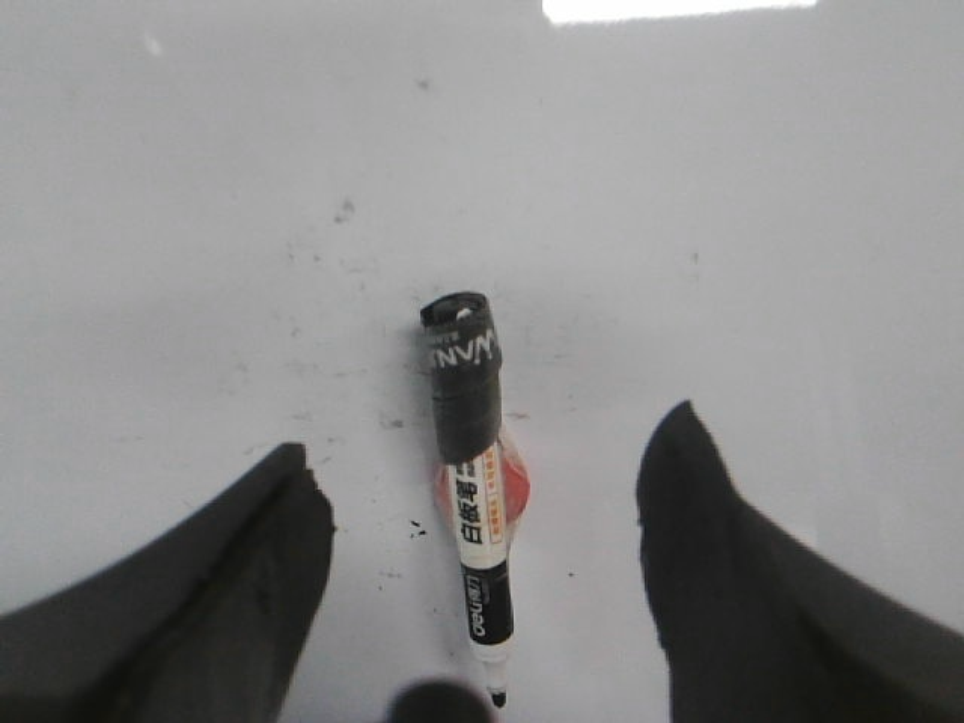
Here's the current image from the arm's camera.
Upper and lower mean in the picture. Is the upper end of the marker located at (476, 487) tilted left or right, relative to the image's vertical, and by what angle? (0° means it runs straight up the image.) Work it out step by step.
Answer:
Ends: upper (455, 293); lower (500, 707)
Result: Left by 6 deg.
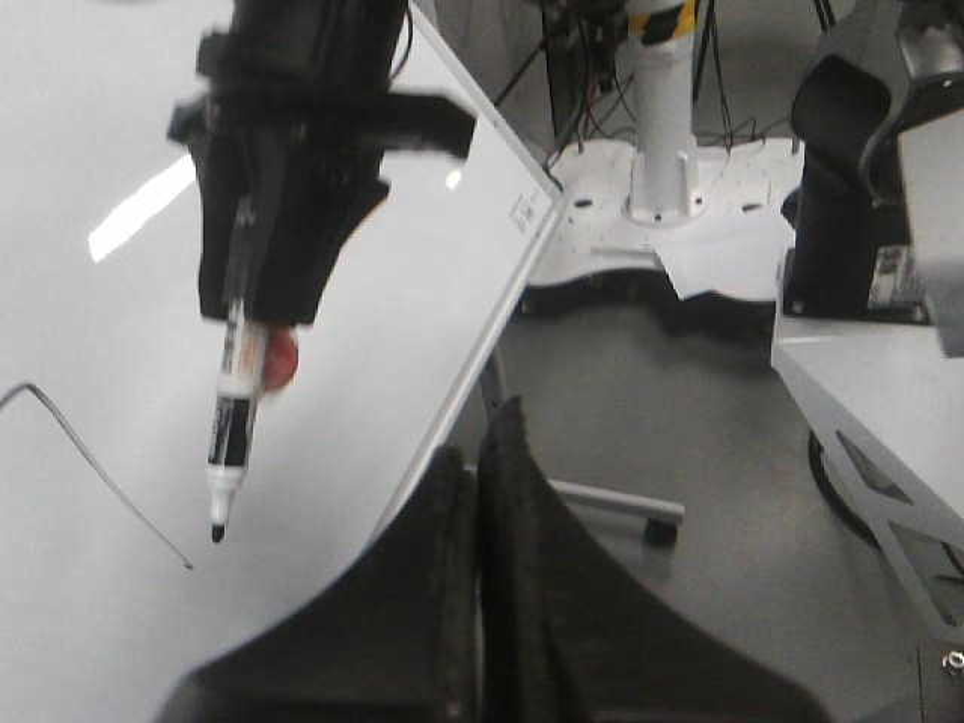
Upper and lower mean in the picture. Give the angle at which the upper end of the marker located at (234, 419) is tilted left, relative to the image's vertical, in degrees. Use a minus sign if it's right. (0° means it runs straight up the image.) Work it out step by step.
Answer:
Ends: upper (250, 303); lower (216, 543)
Result: -8
